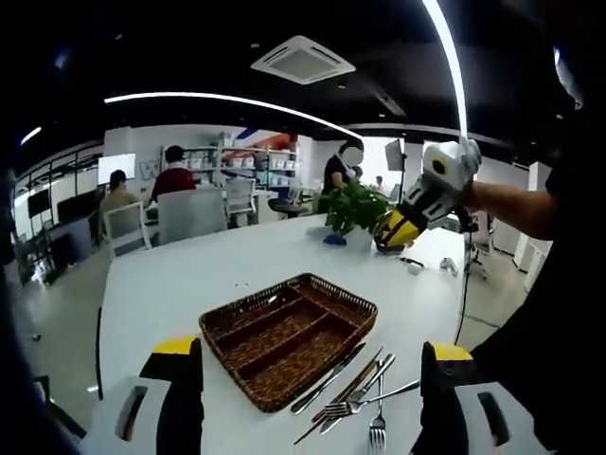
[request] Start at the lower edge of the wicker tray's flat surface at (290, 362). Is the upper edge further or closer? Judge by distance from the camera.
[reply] further
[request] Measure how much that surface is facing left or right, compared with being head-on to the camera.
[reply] 1 degree right
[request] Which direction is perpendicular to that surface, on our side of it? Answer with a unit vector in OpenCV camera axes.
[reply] x=0.06, y=-0.96, z=-0.28
